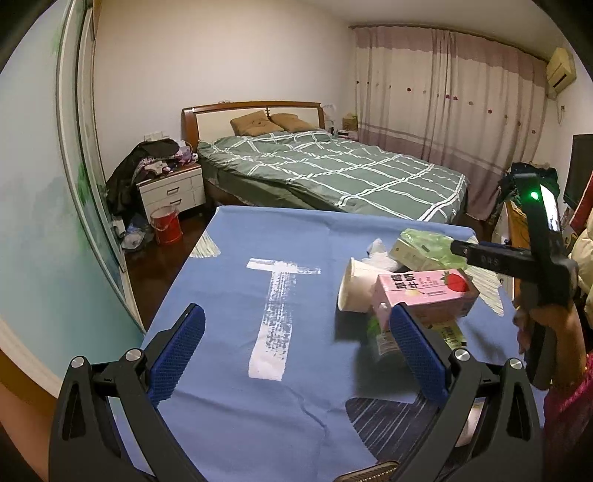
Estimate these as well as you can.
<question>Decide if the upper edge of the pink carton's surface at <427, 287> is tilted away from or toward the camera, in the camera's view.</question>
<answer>away</answer>
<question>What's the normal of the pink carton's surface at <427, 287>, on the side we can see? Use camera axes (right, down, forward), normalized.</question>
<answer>x=-0.03, y=-0.82, z=-0.57</answer>
